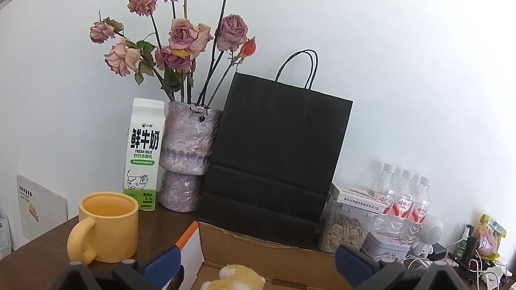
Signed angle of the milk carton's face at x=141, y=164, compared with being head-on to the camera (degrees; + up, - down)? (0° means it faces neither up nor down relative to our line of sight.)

-14

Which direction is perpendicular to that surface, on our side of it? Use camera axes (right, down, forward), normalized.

x=0.53, y=0.18, z=-0.83

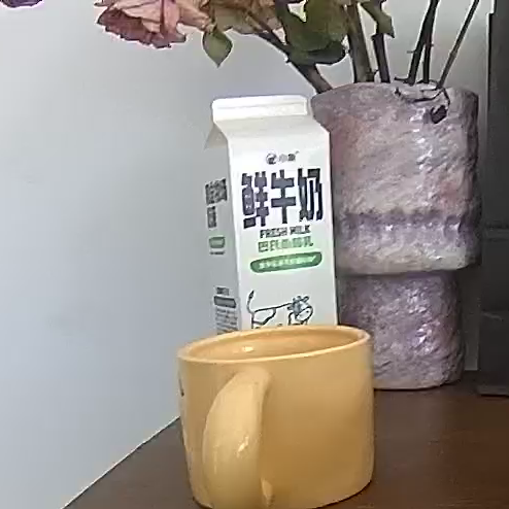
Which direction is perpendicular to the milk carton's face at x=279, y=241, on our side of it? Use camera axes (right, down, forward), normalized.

x=0.31, y=0.00, z=-0.95

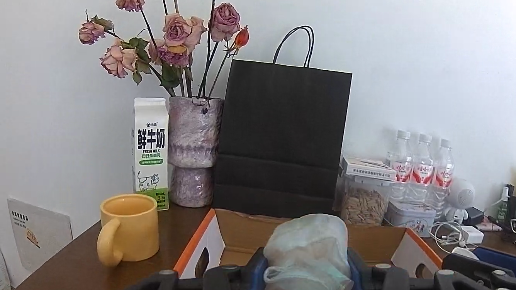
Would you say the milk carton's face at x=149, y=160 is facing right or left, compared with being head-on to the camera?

Right.

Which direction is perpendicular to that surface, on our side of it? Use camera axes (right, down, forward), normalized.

x=0.49, y=0.16, z=-0.86

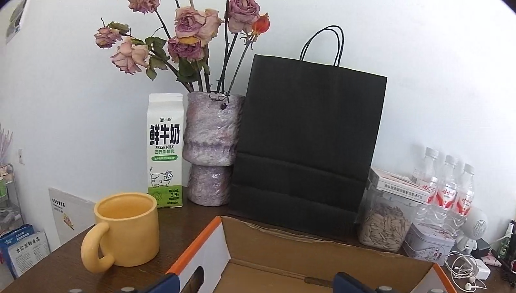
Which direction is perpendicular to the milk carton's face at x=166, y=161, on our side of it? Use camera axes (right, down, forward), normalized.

x=0.40, y=0.18, z=-0.90

